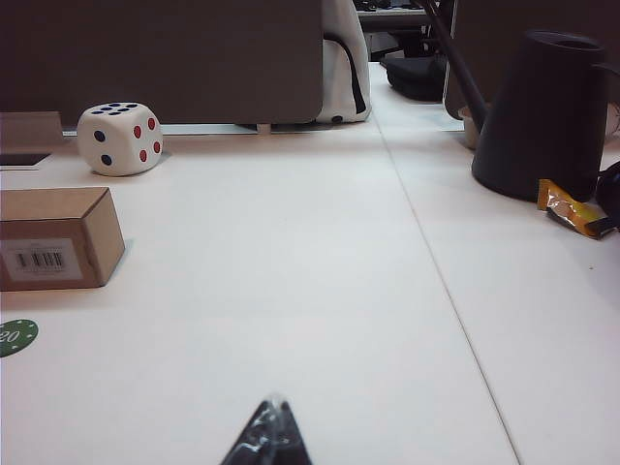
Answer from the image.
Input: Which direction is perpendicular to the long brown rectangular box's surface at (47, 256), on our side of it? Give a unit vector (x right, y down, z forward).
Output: x=0.04, y=0.46, z=-0.89
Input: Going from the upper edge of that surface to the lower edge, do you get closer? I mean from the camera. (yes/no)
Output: No.
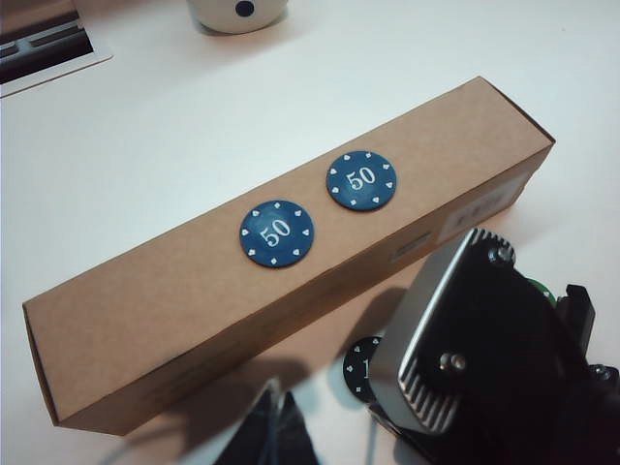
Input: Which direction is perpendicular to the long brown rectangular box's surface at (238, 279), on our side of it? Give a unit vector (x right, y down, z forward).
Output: x=-0.03, y=-0.44, z=-0.90
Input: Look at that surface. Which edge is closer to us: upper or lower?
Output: Lower.
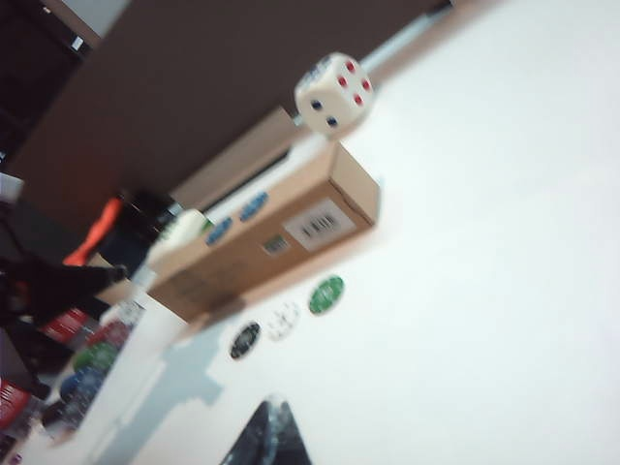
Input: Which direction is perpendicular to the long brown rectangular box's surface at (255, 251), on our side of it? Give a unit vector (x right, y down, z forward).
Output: x=-0.20, y=0.64, z=-0.74
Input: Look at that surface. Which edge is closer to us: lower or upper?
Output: Upper.
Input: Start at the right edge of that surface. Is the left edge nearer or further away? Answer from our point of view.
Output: Further away.
